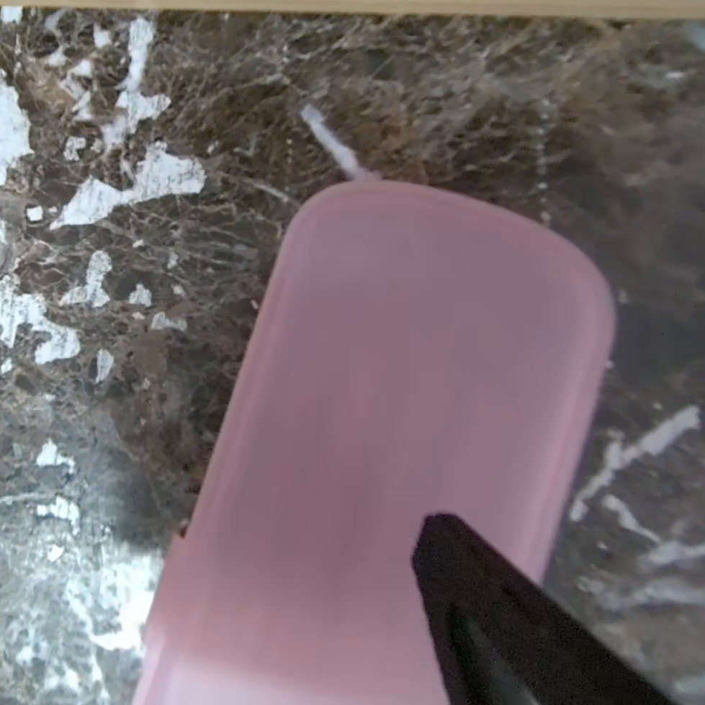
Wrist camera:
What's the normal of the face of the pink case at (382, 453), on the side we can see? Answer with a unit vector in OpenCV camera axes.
x=0.16, y=0.06, z=-0.99
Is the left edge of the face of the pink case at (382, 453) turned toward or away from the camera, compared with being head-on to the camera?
toward
